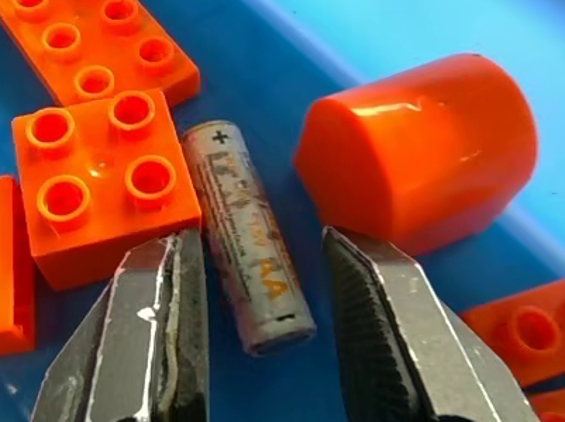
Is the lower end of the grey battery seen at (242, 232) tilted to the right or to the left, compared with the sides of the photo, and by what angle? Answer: 19 degrees to the right
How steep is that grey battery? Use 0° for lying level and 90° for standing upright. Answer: 5 degrees
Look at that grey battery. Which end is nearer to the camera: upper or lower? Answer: the lower end
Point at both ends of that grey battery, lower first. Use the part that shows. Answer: (280, 347) and (205, 122)
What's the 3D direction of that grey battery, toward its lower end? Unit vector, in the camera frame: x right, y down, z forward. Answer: x=0.33, y=0.89, z=-0.31
